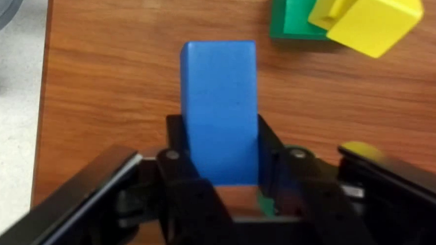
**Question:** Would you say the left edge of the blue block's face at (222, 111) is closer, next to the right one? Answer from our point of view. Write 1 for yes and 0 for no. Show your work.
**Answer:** Normal (right, down, forward): (0.16, 0.03, -0.99)
Result: 1

